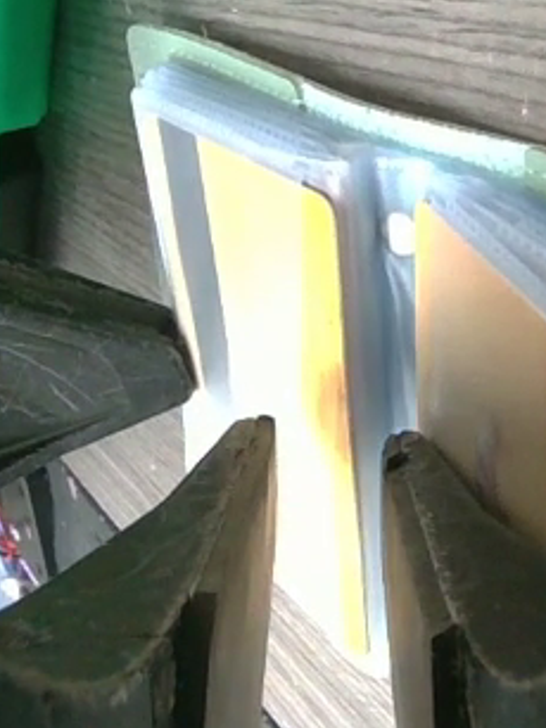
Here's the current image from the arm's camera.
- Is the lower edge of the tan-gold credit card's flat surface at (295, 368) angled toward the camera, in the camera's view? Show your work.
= Normal (right, down, forward): (-0.85, 0.32, -0.41)
Result: no
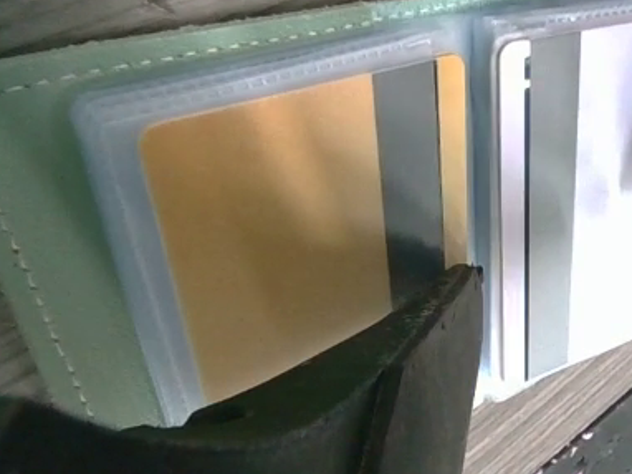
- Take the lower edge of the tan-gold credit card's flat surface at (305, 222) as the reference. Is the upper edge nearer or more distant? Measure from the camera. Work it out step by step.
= Normal (right, down, forward): (0.44, 0.43, -0.79)
Result: nearer
